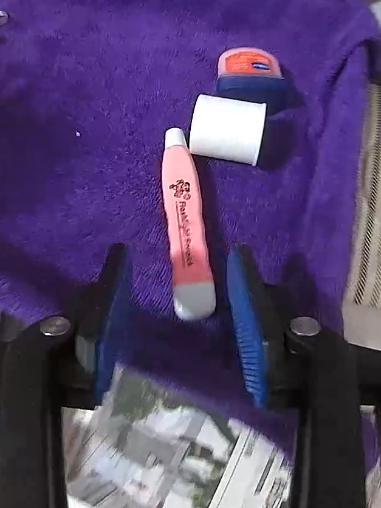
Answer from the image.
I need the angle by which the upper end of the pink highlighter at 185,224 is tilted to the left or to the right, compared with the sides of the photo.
8 degrees to the left
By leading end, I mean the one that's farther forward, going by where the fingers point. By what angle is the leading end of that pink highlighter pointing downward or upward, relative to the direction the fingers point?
44 degrees upward
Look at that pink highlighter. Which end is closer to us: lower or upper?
The lower end
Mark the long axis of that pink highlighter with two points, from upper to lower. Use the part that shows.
172,128 and 198,319
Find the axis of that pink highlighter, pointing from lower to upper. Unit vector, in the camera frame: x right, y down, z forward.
[-0.13, -0.95, 0.29]
